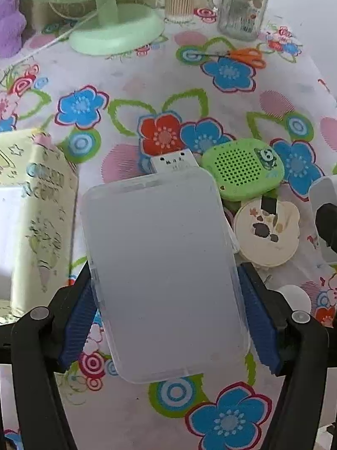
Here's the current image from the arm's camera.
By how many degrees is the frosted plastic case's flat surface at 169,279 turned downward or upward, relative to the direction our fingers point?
26° upward
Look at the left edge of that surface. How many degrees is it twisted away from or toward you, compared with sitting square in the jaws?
0°
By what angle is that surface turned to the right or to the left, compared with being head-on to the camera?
1° to the right
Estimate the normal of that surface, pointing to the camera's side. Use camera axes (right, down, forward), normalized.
x=0.01, y=-0.08, z=-1.00
